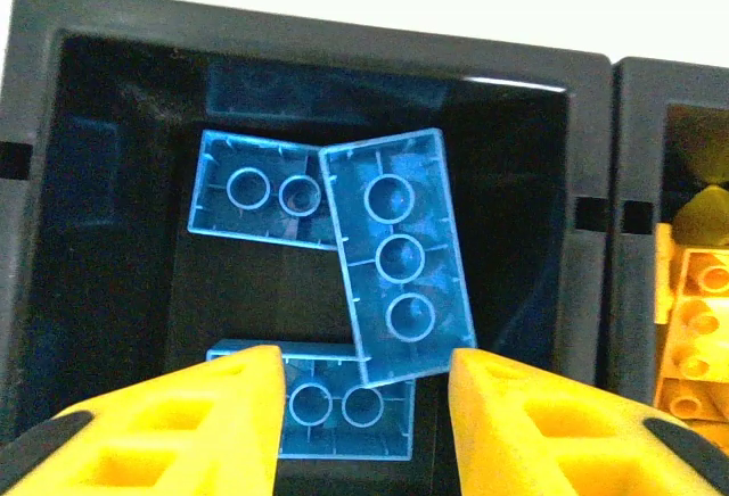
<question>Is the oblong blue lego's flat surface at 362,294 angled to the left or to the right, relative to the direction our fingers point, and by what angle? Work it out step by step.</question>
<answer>Normal (right, down, forward): (-0.02, 0.05, -1.00)
Fingers: (0.02, -0.52, 0.85)
Result: left by 1°</answer>
